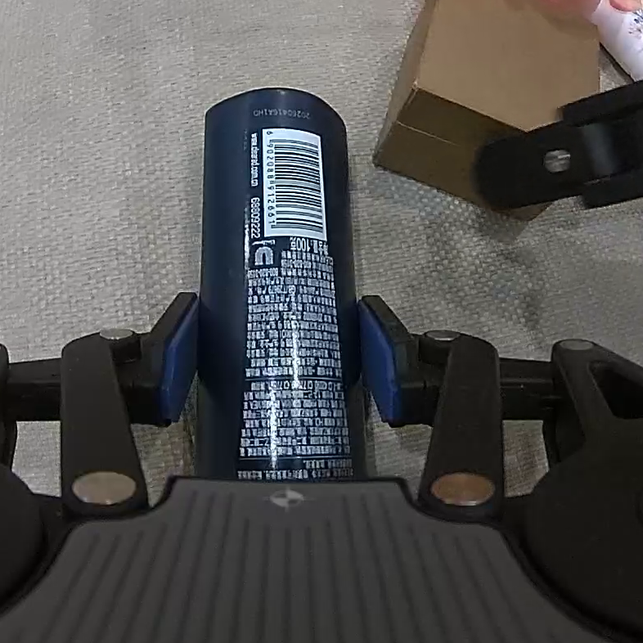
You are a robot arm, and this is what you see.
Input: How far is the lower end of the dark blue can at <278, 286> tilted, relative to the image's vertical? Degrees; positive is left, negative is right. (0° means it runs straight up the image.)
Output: -1
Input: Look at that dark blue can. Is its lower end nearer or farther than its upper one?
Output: nearer
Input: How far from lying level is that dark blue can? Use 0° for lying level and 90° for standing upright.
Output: 3°
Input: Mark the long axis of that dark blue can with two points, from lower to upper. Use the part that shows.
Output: <283, 482> and <274, 88>
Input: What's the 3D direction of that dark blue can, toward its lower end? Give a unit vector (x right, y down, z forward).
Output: [0.05, 0.96, -0.26]
